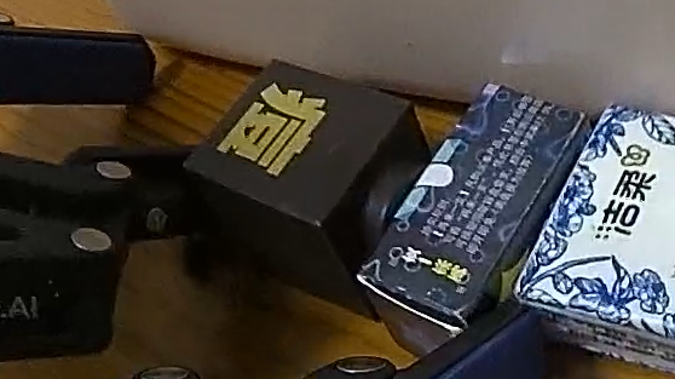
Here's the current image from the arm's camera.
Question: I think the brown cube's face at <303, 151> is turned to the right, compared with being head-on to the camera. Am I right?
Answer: No

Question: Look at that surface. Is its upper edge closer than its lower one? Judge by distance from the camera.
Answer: No

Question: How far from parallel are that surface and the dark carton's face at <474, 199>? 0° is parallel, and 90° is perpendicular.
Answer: 2°

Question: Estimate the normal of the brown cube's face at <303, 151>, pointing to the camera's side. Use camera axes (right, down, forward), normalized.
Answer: x=-0.30, y=-0.64, z=-0.71

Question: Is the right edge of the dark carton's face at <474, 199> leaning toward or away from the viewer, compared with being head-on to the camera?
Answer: Toward the viewer

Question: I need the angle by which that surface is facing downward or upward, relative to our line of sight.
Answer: 37° upward

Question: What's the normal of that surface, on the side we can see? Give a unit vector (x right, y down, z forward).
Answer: x=-0.30, y=-0.60, z=-0.74

